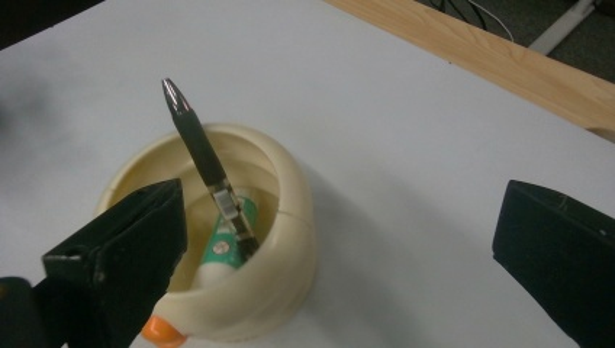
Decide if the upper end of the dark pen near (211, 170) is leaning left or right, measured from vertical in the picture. left
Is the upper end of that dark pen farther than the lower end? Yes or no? no
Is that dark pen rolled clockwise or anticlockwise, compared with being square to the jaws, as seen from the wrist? anticlockwise
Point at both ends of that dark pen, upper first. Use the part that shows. (164, 78) and (254, 256)
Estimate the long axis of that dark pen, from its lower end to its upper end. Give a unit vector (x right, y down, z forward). [-0.34, -0.87, -0.36]
